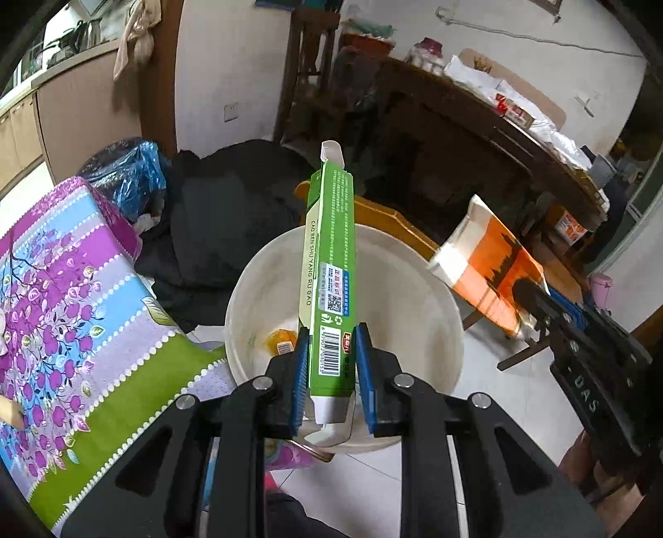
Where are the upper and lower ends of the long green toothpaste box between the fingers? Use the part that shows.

(330, 141) and (329, 424)

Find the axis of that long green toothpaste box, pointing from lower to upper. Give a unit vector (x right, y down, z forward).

[0.00, -0.90, 0.43]

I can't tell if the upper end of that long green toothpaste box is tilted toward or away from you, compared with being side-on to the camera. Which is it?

Away from me.

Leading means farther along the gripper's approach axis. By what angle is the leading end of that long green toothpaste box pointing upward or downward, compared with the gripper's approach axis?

Upward by 50 deg.

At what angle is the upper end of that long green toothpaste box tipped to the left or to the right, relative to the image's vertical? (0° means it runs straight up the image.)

0 deg.

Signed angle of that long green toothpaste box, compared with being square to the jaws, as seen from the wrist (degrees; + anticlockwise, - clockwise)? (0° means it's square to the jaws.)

0

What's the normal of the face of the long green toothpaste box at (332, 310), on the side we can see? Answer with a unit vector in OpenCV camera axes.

[0.54, -0.36, -0.76]

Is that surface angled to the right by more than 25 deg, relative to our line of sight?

Yep.

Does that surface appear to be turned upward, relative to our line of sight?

Yep.

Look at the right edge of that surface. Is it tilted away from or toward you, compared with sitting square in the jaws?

Away from me.

